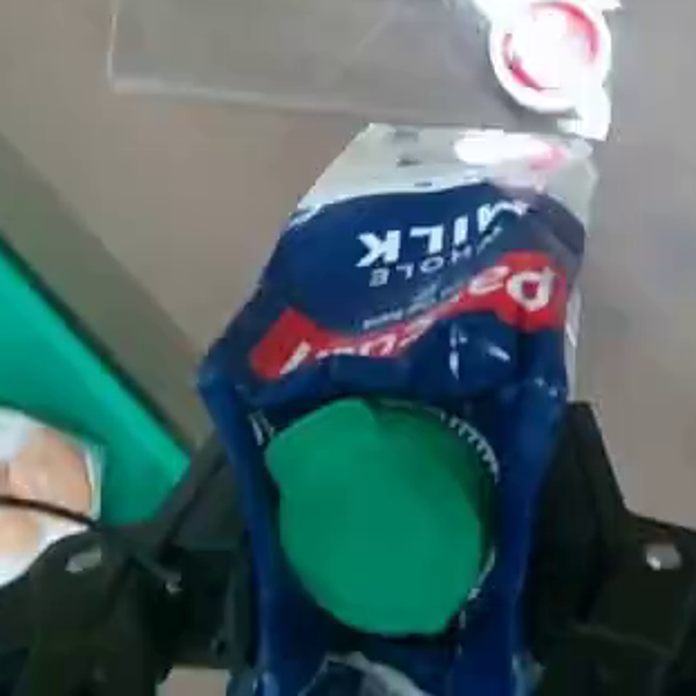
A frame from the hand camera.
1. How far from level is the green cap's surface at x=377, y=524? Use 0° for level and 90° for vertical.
3 deg.
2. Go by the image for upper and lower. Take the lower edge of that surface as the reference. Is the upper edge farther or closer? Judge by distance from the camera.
Closer.
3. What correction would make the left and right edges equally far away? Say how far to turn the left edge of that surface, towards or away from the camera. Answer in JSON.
{"turn": "towards", "degrees": 13}
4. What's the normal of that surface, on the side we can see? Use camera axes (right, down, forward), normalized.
(-0.24, 0.31, -0.92)
